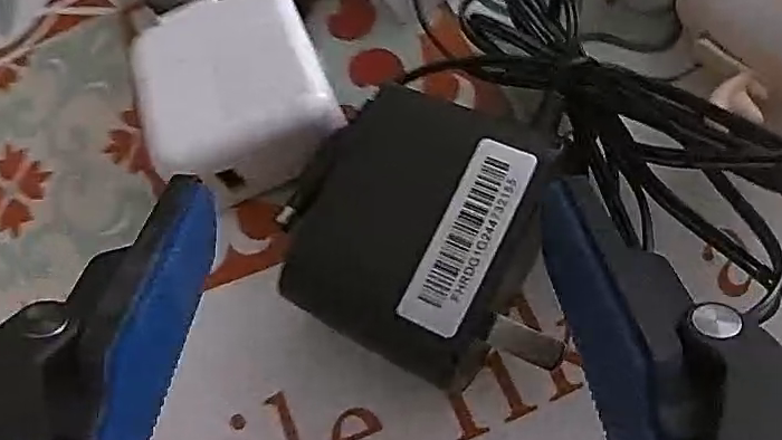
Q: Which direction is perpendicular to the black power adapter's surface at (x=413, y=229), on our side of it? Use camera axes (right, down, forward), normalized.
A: (-0.28, -0.23, -0.93)
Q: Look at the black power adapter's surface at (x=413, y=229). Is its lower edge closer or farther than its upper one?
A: closer
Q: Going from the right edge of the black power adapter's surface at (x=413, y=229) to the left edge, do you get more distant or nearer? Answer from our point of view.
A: more distant
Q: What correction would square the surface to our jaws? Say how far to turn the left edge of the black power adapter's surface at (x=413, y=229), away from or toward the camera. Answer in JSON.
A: {"turn": "toward", "degrees": 18}
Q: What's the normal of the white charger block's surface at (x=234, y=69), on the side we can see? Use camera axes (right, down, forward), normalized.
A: (-0.13, -0.30, -0.95)
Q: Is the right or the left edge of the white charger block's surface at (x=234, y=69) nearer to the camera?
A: the right edge
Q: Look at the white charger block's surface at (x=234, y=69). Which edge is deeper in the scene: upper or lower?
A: the upper edge
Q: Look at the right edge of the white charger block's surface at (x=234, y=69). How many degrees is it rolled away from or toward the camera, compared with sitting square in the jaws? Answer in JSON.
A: {"direction": "toward", "degrees": 9}
